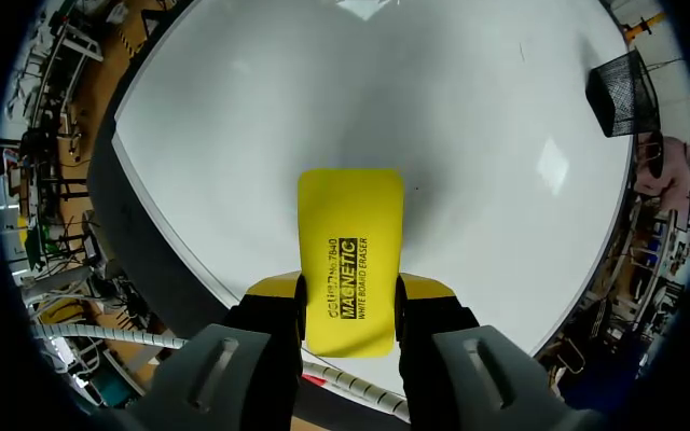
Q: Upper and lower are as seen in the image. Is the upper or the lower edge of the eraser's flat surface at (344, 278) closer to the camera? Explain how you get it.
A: Normal (right, down, forward): [-0.05, 0.15, -0.99]
Result: Upper
